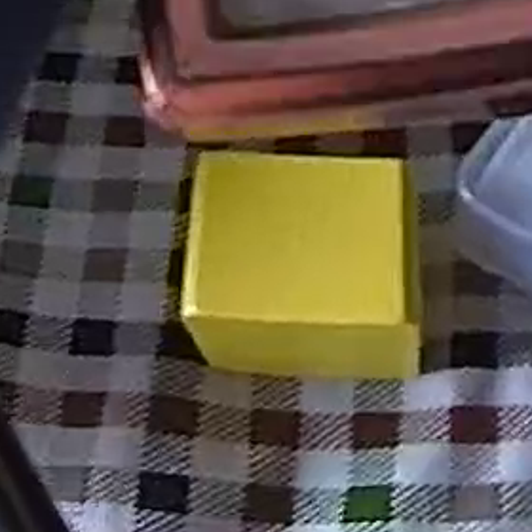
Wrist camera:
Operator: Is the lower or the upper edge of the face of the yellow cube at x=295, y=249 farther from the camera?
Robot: the upper edge
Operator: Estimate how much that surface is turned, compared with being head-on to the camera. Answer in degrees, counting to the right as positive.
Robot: -5
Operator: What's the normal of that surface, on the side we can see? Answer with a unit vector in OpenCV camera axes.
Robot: (-0.10, -0.35, -0.93)
